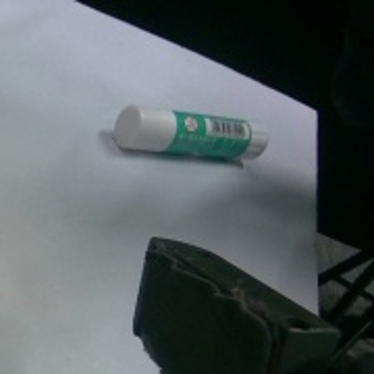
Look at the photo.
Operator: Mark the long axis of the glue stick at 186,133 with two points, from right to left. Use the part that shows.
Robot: 267,142 and 115,124
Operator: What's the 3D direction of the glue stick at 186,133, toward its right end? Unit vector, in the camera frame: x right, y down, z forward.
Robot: [0.76, 0.10, 0.64]
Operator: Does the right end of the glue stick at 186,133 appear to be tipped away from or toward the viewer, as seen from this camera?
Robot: Away.
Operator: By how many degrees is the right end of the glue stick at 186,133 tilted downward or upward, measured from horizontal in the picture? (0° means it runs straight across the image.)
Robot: 7 deg down.
